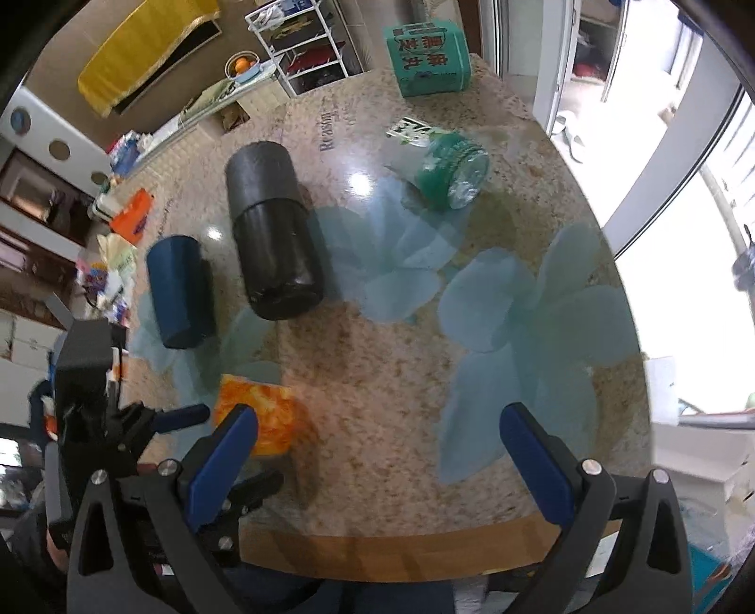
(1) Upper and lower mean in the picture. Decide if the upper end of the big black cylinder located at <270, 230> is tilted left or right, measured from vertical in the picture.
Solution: Left
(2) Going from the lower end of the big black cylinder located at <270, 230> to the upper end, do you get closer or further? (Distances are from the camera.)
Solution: Further
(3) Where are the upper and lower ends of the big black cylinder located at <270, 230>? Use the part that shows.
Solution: <258, 141> and <288, 318>
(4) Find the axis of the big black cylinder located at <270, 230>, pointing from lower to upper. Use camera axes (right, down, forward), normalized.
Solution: (-0.30, -0.93, 0.23)
